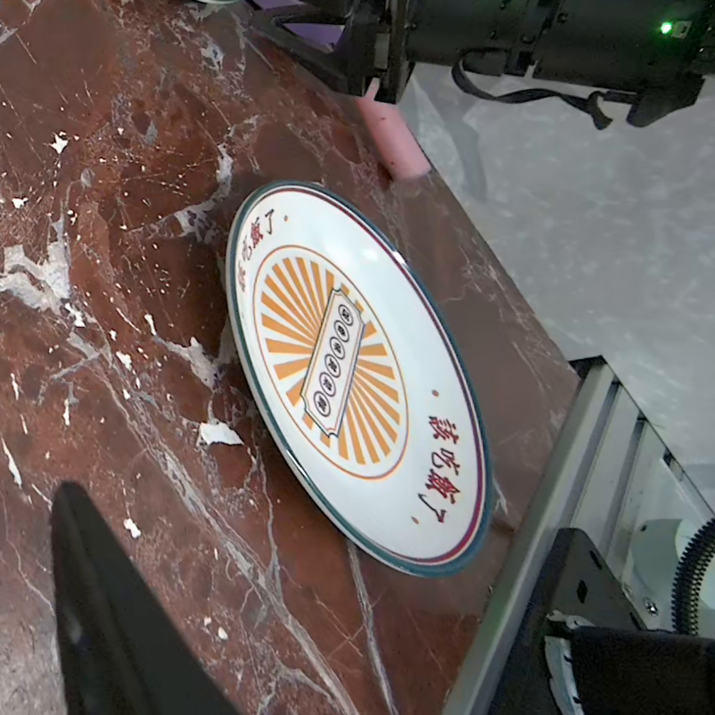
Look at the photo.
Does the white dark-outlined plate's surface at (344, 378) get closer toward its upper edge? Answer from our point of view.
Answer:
no
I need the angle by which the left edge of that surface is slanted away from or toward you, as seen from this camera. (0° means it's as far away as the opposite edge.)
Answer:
toward by 58°
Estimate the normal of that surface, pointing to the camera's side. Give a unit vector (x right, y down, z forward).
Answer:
x=0.83, y=-0.26, z=-0.50
